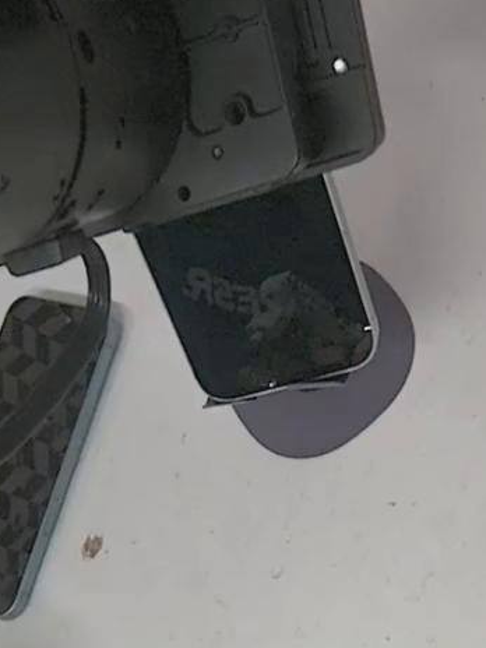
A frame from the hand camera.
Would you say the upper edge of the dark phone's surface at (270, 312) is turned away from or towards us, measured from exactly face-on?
towards us
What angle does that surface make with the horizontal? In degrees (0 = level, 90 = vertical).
53 degrees
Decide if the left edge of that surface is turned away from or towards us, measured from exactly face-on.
away from us
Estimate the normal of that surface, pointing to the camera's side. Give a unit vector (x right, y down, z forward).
[-0.25, 0.43, -0.87]
